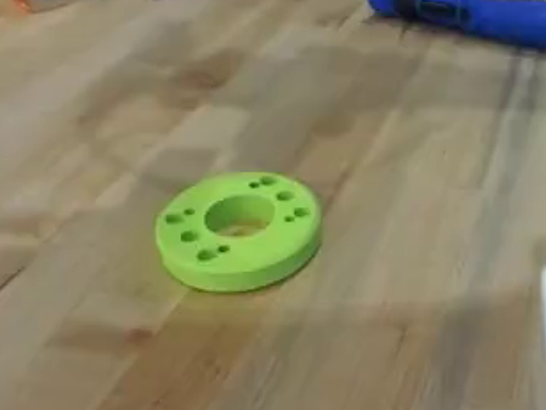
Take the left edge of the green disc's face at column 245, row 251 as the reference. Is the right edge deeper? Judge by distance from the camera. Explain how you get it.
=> Normal (right, down, forward): (-0.10, -0.77, -0.63)
Result: no
